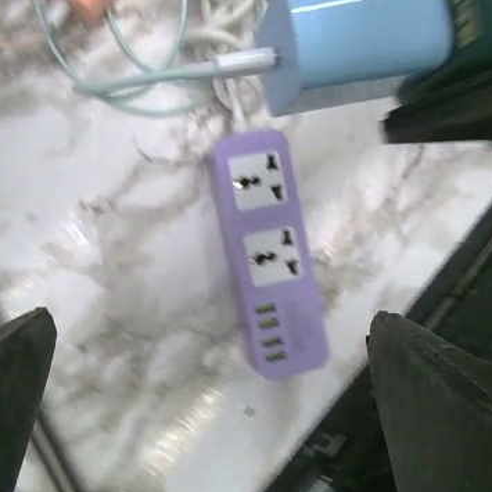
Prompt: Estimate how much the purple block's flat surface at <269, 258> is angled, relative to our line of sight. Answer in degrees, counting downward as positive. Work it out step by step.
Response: Normal (right, down, forward): [0.21, -0.02, -0.98]
Result: 0

